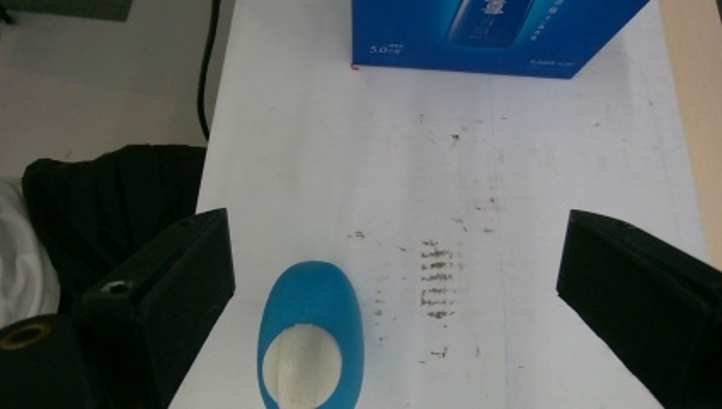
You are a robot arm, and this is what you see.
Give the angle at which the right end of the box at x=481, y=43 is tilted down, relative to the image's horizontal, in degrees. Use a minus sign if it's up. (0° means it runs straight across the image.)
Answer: 1
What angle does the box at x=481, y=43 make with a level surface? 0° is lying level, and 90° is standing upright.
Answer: 4°
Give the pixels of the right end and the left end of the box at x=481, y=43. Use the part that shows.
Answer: x=634, y=45 and x=353, y=41
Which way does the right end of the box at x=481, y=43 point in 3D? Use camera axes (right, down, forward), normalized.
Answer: [1.00, 0.05, -0.08]
